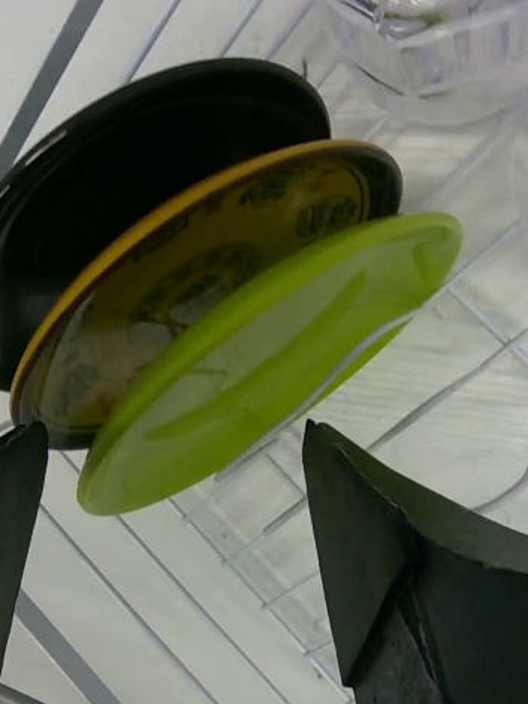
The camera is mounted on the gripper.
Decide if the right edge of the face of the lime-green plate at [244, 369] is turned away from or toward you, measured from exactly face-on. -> Away.
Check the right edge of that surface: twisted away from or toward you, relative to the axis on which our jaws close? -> Away.
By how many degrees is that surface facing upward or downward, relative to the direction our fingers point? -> Down by 10°.
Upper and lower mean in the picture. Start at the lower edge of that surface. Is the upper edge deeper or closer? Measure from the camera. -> Closer.
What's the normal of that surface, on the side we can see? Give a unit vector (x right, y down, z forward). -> x=0.52, y=0.74, z=-0.42
